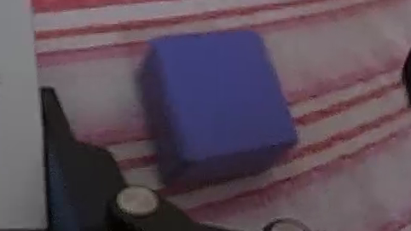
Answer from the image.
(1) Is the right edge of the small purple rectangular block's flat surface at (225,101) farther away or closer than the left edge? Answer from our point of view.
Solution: Farther away
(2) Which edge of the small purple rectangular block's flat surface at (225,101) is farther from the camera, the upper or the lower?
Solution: Upper
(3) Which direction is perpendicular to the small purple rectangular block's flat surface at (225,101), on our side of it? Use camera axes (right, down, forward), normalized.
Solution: x=0.42, y=-0.46, z=-0.79
